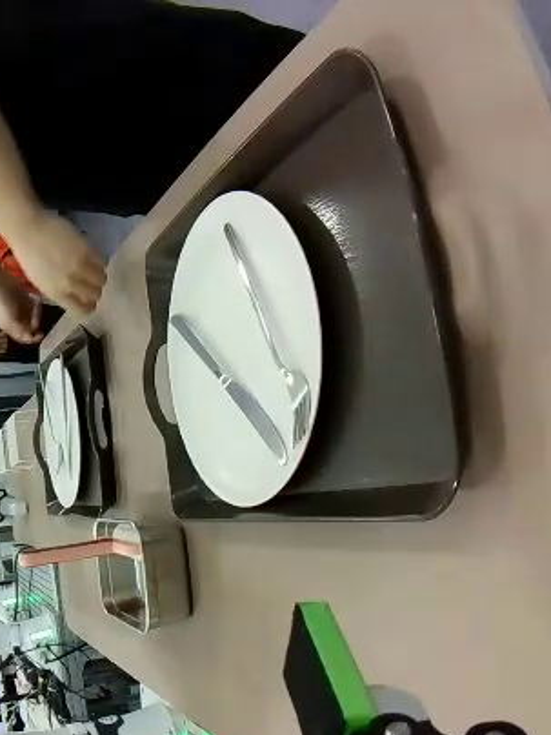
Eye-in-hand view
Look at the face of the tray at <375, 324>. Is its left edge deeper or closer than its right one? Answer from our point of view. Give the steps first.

Normal (right, down, forward): (-0.80, 0.01, -0.60)
Result: Deeper

